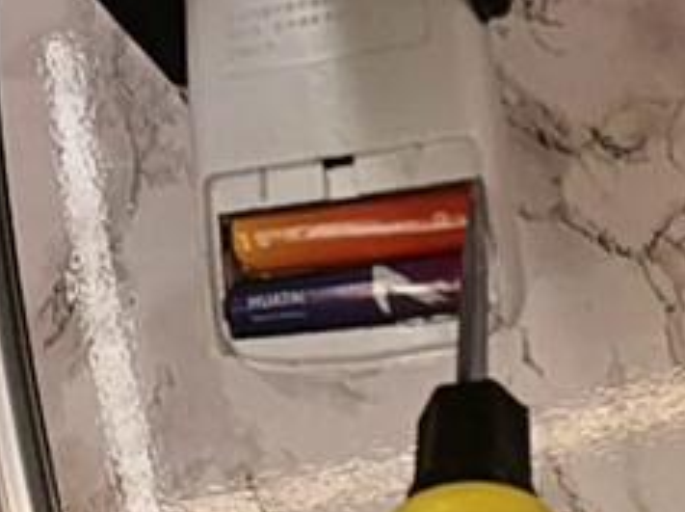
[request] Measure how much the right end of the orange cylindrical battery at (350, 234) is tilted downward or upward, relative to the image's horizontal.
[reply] up by 6°
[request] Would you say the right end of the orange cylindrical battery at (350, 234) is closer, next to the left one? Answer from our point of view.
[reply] yes
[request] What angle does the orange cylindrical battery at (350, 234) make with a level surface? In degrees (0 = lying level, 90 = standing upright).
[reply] 12°
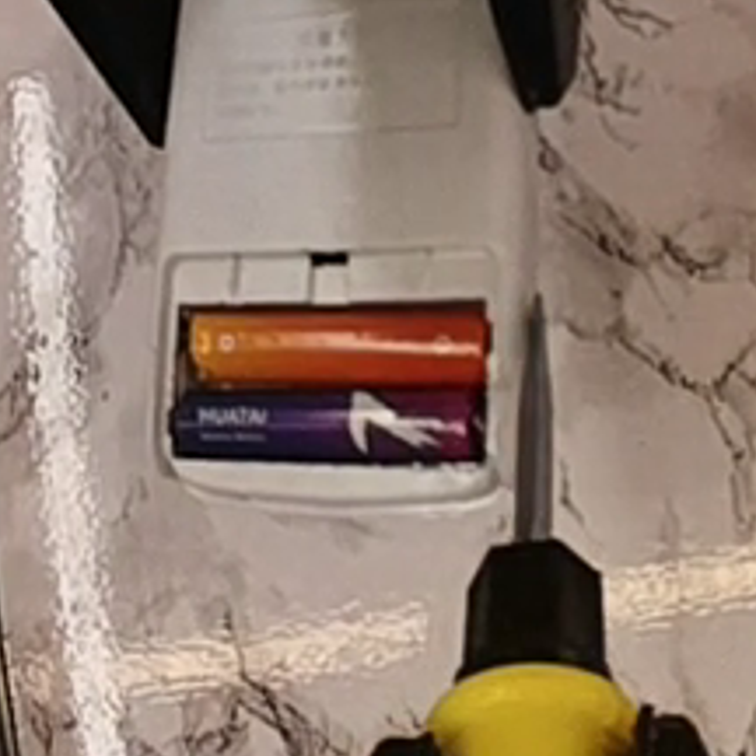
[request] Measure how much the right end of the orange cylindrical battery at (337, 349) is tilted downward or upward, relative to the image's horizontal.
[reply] down by 1°
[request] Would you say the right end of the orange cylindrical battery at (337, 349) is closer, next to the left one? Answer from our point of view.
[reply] yes
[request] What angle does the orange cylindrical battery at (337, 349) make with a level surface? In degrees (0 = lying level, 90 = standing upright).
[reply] 13°
